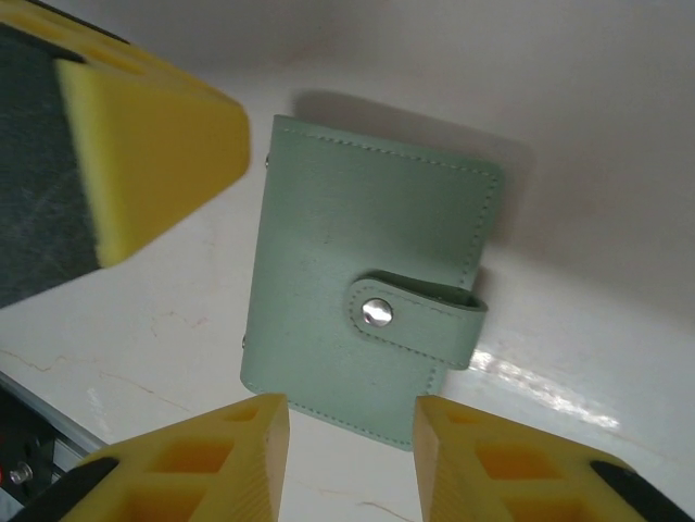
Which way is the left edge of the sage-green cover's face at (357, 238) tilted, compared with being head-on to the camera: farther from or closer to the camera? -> farther from the camera
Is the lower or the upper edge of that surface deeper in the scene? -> the lower edge
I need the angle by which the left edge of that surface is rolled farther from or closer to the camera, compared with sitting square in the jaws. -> 17 degrees farther from the camera
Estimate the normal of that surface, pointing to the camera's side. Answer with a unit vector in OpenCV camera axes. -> [-0.29, 0.24, -0.93]
